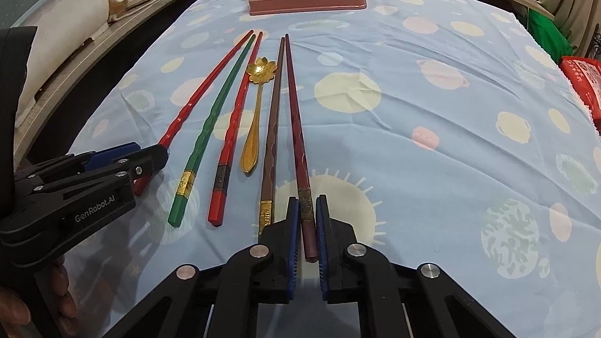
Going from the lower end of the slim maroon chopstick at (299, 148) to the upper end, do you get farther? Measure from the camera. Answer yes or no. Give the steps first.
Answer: Ends: upper (286, 33); lower (313, 262)
Axis, lower to upper (right, down, forward): (-0.09, -0.82, 0.56)
Result: yes
